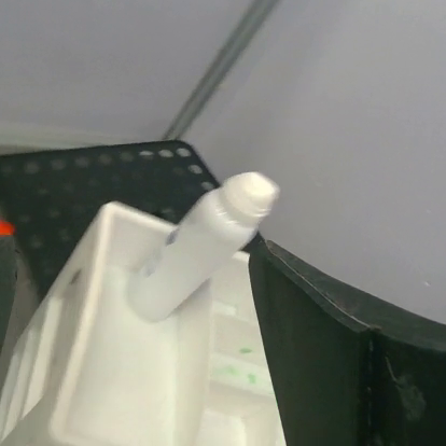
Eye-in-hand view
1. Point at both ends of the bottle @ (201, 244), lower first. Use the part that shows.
(135, 311) and (267, 176)
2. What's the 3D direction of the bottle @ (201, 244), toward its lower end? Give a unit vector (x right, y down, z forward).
(-0.58, 0.60, 0.56)
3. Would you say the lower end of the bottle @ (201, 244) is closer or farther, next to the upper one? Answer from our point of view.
farther
